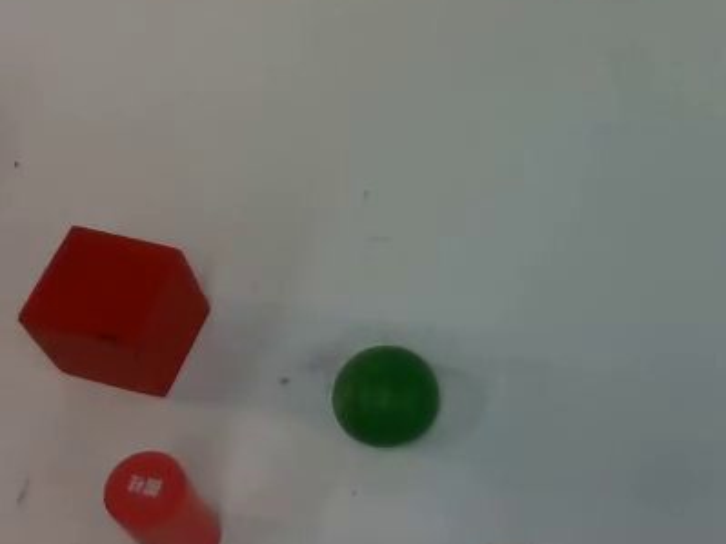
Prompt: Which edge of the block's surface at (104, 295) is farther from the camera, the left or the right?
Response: Left.

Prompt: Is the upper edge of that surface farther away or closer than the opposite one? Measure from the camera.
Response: Farther away.

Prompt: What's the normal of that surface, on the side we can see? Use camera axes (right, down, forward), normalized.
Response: [-0.10, -0.52, -0.85]

